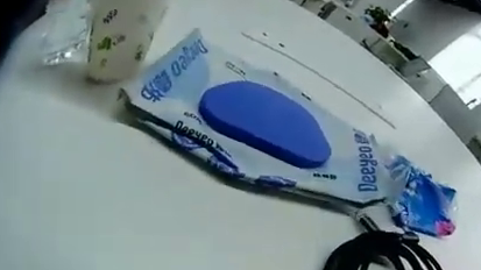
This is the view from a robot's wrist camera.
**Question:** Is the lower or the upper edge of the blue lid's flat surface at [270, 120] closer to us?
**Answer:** lower

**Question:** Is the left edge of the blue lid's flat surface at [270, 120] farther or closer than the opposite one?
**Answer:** closer

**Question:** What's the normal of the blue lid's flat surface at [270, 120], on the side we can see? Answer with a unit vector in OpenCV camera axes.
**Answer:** [0.35, -0.68, -0.65]

